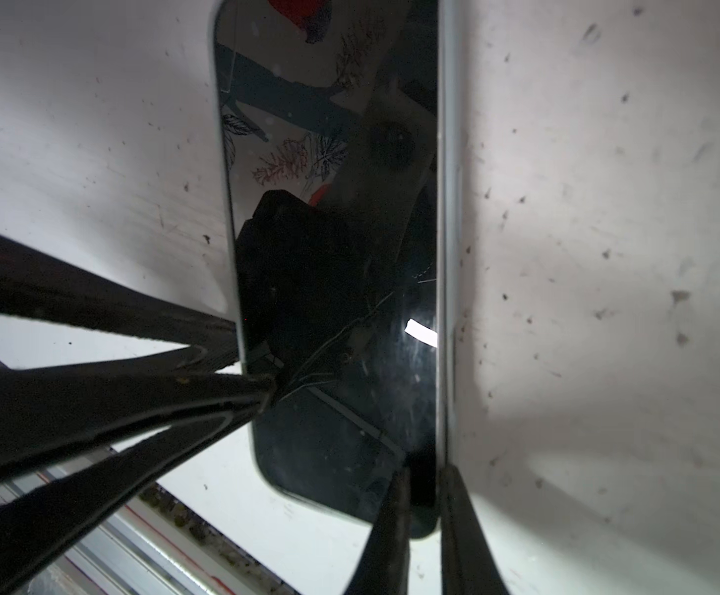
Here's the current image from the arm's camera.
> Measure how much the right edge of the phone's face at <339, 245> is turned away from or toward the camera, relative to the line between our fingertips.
toward the camera by 18 deg
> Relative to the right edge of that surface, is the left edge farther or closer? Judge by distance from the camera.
farther
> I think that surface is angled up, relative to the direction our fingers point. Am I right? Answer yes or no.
yes
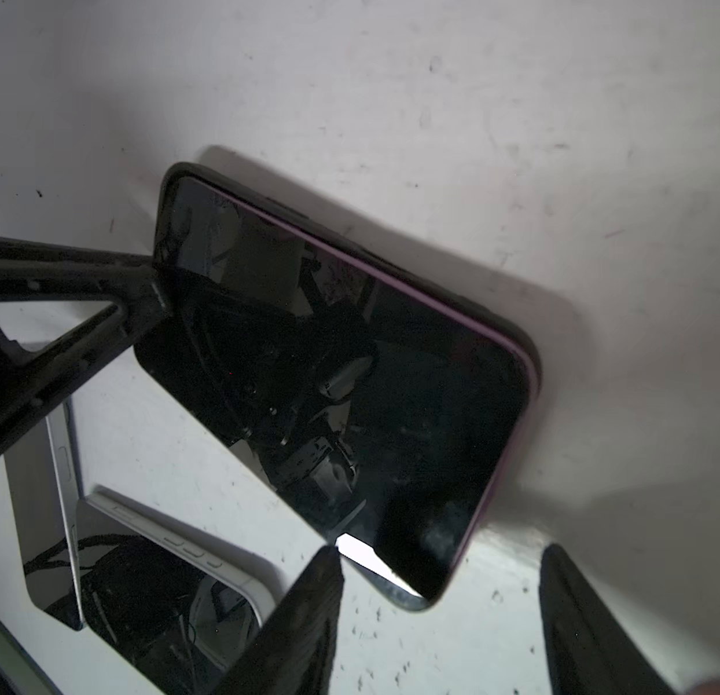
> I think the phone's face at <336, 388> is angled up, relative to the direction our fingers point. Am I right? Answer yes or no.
yes
